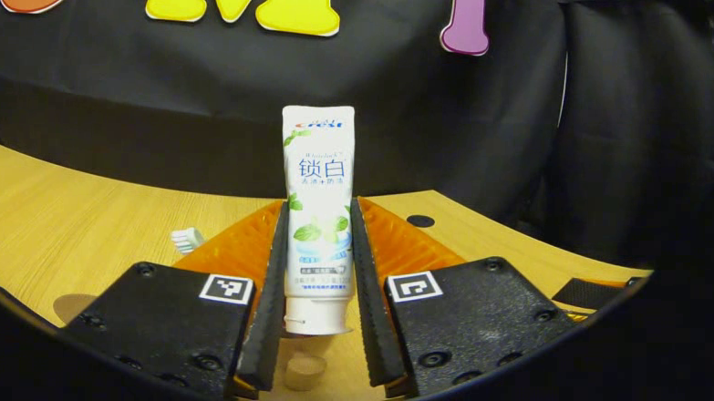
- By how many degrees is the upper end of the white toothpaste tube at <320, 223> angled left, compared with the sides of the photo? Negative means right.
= 0
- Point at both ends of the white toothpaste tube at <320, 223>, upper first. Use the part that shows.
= <321, 106> and <319, 335>
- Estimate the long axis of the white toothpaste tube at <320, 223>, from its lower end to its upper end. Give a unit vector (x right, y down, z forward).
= (-0.02, -1.00, 0.01)
